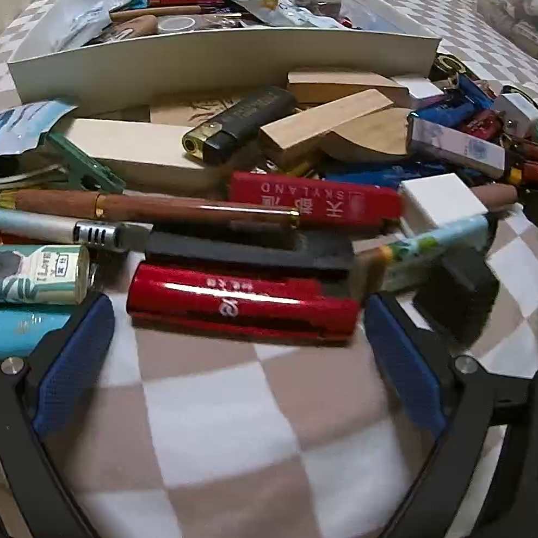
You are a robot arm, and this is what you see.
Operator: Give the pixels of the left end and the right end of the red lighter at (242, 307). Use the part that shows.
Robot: (128, 288) and (358, 317)
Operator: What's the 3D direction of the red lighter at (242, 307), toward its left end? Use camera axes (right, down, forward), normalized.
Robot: x=-0.99, y=-0.12, z=-0.09
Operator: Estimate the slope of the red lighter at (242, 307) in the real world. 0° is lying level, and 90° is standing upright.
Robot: 2°
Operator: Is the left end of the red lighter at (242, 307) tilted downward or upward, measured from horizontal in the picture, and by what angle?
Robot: 7° upward
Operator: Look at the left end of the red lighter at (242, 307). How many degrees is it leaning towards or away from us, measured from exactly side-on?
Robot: 2° towards us
